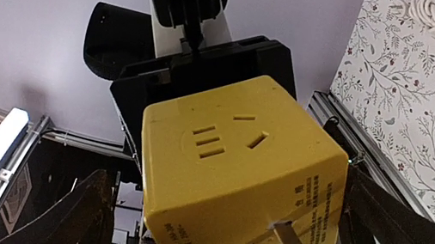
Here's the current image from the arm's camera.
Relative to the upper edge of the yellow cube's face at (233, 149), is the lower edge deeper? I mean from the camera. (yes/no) No.
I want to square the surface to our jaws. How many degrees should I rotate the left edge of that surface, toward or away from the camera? Turn it toward the camera by 9 deg.
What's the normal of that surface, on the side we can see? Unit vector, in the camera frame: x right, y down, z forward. x=-0.18, y=-0.81, z=-0.56
